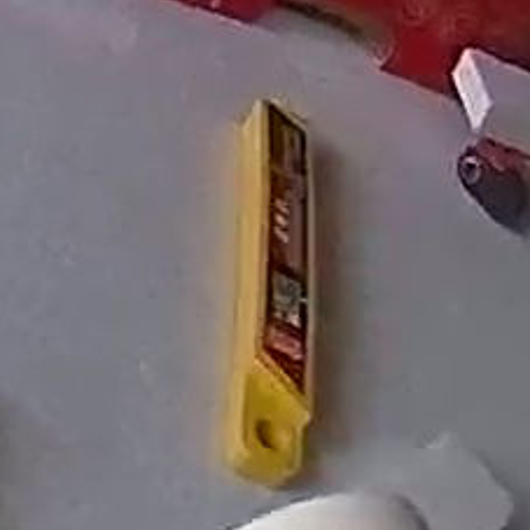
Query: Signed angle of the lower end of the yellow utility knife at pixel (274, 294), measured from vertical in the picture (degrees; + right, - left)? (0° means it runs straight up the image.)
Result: -1
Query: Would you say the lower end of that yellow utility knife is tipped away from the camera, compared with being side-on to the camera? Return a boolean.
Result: false
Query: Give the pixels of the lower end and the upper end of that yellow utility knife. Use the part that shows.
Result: (265, 486) and (271, 101)
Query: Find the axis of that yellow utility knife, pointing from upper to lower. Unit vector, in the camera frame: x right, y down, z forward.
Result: [-0.02, 0.68, -0.73]
